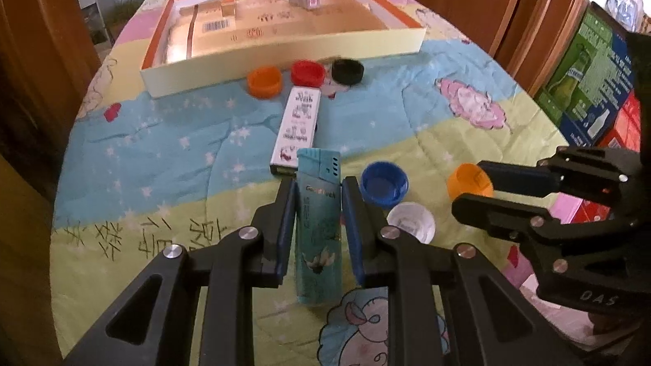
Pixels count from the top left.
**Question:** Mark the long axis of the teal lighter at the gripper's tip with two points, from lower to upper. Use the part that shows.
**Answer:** 315,305 and 318,148

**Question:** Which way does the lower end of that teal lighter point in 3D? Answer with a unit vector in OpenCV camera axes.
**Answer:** x=-0.01, y=0.99, z=-0.17

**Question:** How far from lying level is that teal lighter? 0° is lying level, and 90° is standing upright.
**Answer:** 18 degrees

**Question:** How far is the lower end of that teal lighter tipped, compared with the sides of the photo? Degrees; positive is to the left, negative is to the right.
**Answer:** 1

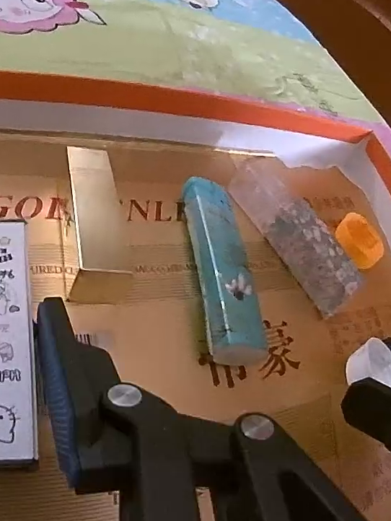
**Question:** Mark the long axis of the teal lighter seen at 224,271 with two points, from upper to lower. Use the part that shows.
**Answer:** 199,174 and 241,370

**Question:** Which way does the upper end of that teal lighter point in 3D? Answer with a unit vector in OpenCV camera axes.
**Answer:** x=-0.17, y=-0.81, z=0.56

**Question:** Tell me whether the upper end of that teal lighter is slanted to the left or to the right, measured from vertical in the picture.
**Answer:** left

